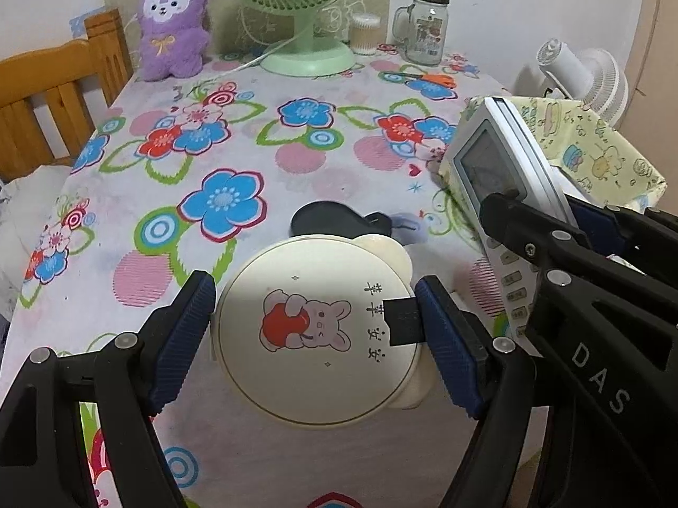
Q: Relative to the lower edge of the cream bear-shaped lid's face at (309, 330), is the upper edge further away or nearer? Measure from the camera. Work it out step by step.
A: Normal (right, down, forward): x=0.10, y=-0.41, z=-0.91
Result: Further away.
